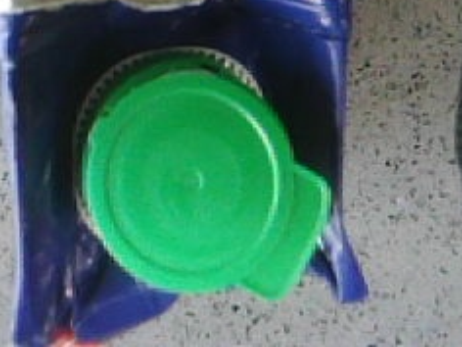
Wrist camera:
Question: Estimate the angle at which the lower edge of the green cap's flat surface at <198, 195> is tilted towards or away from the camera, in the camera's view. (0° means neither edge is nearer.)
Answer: away by 4 deg

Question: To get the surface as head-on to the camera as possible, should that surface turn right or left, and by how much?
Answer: turn it right by 6 deg

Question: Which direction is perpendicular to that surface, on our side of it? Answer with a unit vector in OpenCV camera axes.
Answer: [-0.08, 0.04, -1.00]

